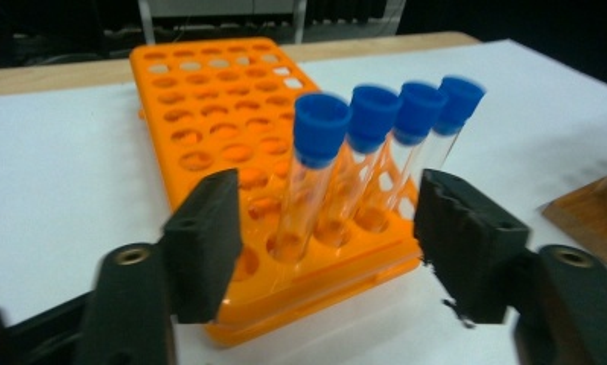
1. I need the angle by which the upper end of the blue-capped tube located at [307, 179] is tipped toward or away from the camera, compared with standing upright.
4 degrees toward.
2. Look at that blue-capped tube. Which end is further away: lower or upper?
Lower.
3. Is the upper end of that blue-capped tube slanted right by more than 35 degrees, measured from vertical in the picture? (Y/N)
N
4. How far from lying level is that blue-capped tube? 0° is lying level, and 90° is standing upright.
85 degrees.
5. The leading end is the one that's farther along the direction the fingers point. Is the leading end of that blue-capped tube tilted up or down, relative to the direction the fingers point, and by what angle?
59 degrees down.
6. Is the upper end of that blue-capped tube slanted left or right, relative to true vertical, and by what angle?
3 degrees right.
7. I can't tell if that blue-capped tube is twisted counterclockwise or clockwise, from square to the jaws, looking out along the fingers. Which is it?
Clockwise.
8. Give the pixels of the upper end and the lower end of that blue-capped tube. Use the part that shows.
[329, 95] and [285, 262]
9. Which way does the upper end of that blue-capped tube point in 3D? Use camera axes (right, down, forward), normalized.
x=0.16, y=-0.66, z=-0.73
